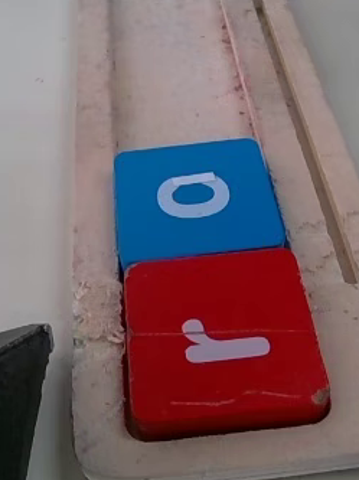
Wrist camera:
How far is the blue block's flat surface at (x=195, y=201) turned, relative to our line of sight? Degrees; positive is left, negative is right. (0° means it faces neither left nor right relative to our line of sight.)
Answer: 3
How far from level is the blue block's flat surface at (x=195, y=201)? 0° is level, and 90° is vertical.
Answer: 4 deg.
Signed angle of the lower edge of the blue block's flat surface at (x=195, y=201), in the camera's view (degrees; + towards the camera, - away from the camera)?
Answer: 46
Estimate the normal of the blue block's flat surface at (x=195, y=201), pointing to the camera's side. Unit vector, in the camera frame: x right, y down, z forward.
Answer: (-0.05, -0.67, -0.74)
